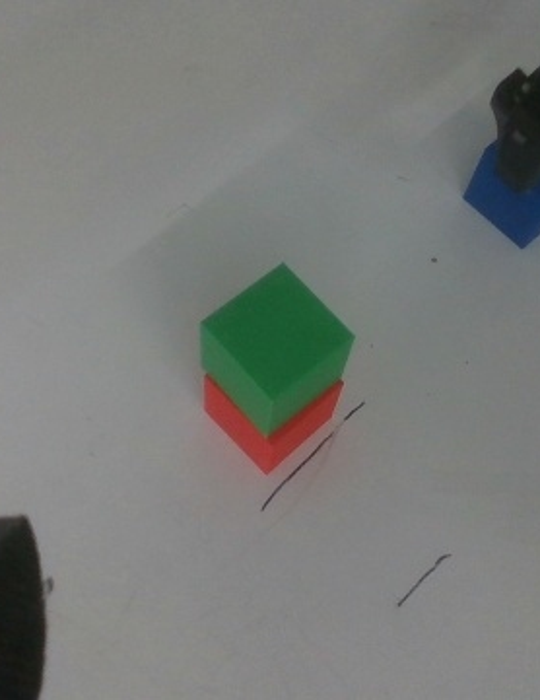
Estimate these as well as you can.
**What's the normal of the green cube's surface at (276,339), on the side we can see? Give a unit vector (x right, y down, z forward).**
x=0.08, y=-0.27, z=-0.96

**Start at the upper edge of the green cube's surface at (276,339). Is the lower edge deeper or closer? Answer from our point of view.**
closer

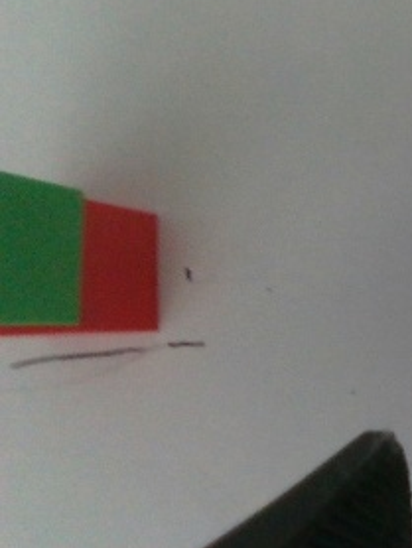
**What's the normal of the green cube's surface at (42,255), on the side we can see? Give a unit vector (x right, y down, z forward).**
x=0.86, y=-0.12, z=-0.50

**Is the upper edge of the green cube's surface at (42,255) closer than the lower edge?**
no

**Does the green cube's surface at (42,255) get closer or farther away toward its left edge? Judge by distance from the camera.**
closer

